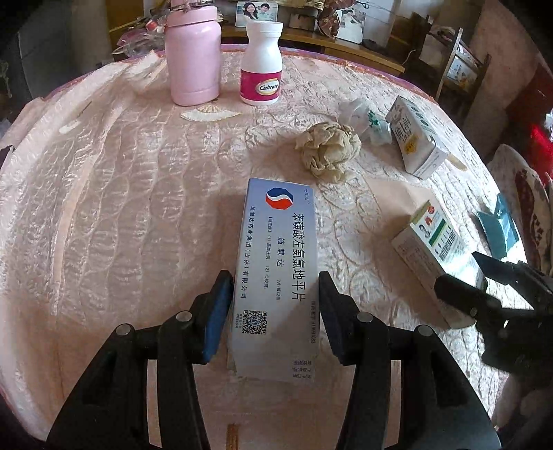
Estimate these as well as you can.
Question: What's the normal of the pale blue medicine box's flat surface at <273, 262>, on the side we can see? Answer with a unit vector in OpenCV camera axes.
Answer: (0.11, -0.52, -0.85)

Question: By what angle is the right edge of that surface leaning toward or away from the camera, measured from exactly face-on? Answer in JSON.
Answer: {"direction": "away", "degrees": 6}

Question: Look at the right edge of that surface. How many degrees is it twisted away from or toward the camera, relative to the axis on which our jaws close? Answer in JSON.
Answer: {"direction": "away", "degrees": 5}

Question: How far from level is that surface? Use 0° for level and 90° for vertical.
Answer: 2°.

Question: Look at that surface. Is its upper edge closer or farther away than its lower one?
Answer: Farther away.

